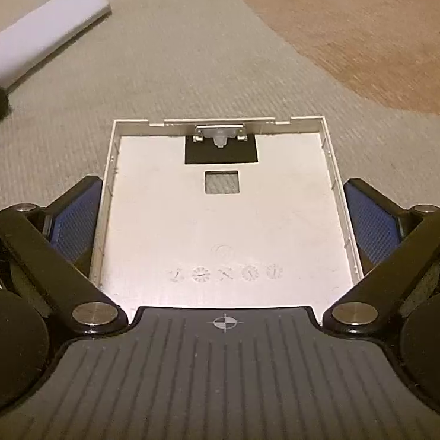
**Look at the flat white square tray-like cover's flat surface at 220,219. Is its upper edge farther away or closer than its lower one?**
farther away

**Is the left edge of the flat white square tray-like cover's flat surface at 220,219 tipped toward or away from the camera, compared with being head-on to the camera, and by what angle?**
0°

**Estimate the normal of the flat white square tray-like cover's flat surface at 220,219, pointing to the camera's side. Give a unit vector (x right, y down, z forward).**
[-0.01, -0.48, -0.88]

